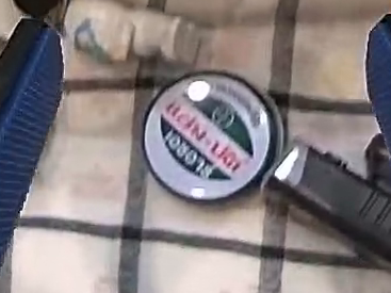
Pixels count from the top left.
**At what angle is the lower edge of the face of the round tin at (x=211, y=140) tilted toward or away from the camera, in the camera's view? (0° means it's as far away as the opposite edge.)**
toward by 5 degrees

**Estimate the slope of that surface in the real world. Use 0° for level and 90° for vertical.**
1 degree

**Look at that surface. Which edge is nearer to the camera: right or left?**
right

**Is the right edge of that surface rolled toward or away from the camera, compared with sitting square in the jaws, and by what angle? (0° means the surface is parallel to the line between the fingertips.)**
toward by 12 degrees

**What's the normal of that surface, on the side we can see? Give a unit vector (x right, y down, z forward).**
x=-0.22, y=-0.08, z=-0.97

